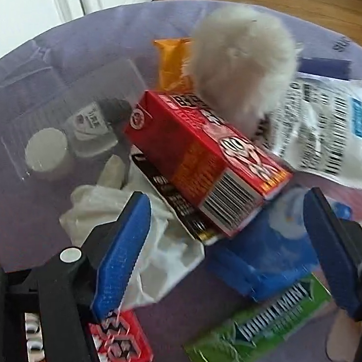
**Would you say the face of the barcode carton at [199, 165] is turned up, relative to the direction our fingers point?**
yep

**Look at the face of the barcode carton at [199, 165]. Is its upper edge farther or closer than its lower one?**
closer

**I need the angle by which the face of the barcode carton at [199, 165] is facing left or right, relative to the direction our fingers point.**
left by 27°

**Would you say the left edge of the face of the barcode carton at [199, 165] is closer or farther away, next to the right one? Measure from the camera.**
farther away

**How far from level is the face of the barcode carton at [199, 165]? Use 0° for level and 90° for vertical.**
43°

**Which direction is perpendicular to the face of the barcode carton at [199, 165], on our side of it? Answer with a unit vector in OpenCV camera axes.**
x=-0.58, y=0.19, z=-0.80

